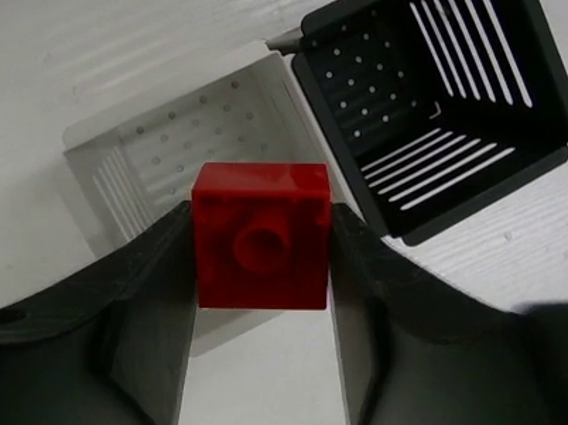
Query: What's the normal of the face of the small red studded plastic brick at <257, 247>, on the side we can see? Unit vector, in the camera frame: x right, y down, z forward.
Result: [-0.06, 0.38, -0.92]
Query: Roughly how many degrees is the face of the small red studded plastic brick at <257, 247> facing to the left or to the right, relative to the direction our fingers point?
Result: left by 5°
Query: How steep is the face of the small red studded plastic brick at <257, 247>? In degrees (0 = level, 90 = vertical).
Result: 15°
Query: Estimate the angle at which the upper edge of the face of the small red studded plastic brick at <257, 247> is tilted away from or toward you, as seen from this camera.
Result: toward by 26°
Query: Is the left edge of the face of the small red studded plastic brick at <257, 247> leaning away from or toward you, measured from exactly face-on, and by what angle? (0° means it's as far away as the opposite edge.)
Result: away by 7°
